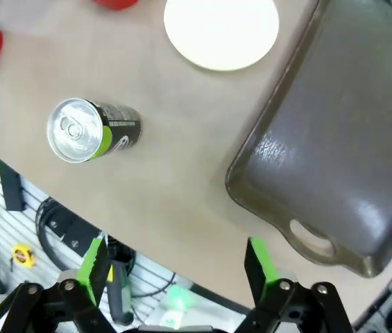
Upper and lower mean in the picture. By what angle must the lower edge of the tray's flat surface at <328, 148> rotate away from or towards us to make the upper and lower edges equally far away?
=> turn it towards us by 6 deg
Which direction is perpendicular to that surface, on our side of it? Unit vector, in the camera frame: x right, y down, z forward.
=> (-0.07, 0.16, -0.98)
